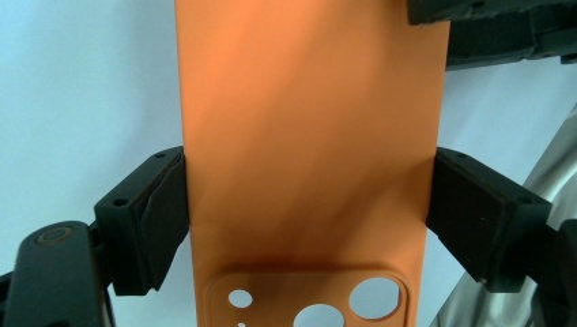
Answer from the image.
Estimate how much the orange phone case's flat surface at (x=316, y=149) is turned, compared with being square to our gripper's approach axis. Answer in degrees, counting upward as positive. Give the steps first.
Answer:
Normal (right, down, forward): [0.02, 0.21, -0.98]
Fingers: [0.00, -0.30, 0.95]
Result: 6
